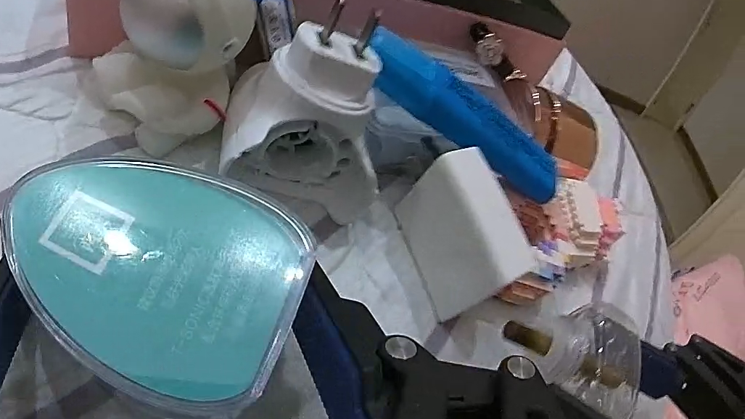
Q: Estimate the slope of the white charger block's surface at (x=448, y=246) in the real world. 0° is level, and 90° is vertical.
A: 89 deg
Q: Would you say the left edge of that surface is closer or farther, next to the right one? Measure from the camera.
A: Farther
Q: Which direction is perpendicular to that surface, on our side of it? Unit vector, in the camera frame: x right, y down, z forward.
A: x=-0.79, y=0.11, z=-0.60
